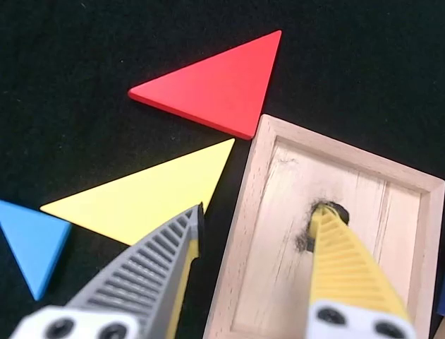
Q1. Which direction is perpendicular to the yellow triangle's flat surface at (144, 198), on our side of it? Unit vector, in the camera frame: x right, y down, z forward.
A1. [0.23, -0.12, -0.96]

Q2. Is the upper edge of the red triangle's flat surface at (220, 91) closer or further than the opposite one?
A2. Further.

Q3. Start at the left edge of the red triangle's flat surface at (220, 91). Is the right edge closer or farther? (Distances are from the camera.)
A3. Farther.

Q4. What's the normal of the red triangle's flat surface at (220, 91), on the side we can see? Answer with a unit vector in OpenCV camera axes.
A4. [0.23, -0.14, -0.96]

